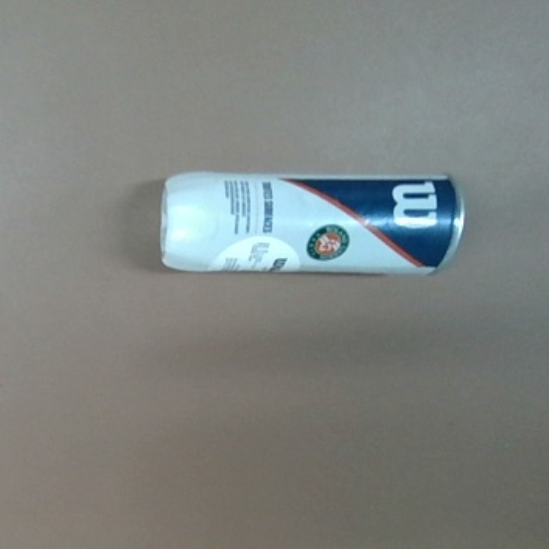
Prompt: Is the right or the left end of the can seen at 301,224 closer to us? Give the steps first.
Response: Ends: right 463,226; left 161,223
Axis, left to right (right, down, forward): x=0.97, y=0.04, z=0.23
Result: the left end

